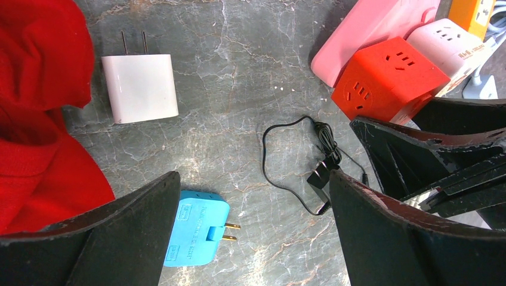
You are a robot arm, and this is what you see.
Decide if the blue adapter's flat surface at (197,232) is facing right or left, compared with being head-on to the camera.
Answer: right
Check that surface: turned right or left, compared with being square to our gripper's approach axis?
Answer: right
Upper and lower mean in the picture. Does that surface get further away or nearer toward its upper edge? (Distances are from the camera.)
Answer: nearer
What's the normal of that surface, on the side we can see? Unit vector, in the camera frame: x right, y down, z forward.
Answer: (0.49, 0.25, -0.83)
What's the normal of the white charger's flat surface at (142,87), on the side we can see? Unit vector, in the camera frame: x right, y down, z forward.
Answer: (0.51, 0.22, -0.83)
